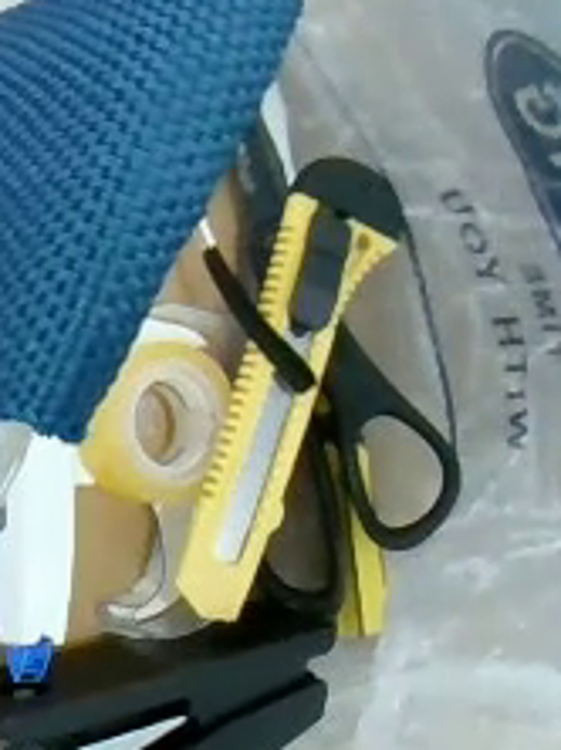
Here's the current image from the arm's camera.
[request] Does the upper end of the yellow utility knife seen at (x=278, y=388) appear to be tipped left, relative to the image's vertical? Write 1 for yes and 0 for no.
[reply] 0
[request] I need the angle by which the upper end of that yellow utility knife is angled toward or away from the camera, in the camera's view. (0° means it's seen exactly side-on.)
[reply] away by 8 degrees
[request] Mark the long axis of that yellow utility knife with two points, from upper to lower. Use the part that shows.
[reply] (x=347, y=159) and (x=197, y=614)
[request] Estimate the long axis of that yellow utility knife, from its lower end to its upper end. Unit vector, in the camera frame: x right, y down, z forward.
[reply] [0.33, -0.93, 0.15]
